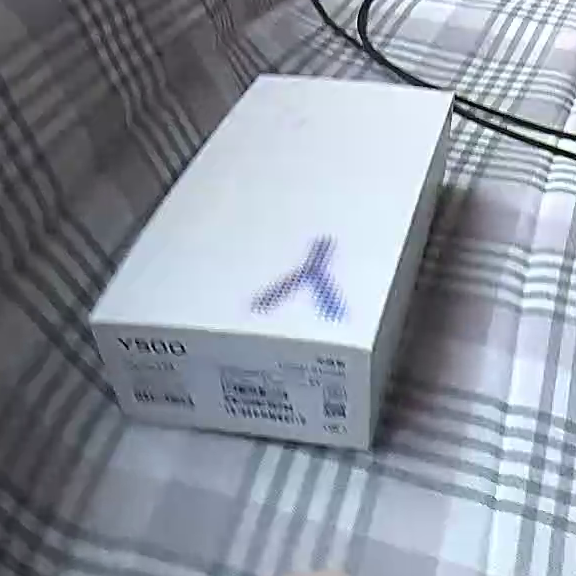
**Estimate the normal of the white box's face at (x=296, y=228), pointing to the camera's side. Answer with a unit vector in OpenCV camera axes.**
(-0.07, -0.75, -0.66)

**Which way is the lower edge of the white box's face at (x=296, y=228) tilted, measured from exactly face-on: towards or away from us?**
Towards.

